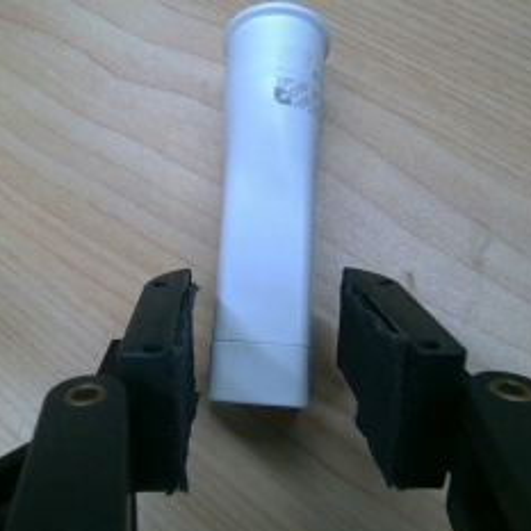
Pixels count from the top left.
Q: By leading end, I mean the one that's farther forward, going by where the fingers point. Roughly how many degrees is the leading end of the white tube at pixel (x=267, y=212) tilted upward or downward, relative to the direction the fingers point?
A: 59° up.
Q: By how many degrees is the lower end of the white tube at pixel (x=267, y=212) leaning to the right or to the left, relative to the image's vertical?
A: 4° left.
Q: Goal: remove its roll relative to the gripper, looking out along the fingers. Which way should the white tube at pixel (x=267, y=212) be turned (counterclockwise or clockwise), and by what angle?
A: Turn it 5° CCW.
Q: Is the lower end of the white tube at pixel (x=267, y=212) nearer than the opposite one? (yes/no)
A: Yes.
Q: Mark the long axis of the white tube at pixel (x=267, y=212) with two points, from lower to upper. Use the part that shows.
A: (x=254, y=404) and (x=281, y=3)
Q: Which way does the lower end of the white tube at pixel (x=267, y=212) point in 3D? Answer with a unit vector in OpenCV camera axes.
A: [-0.06, 0.97, -0.25]
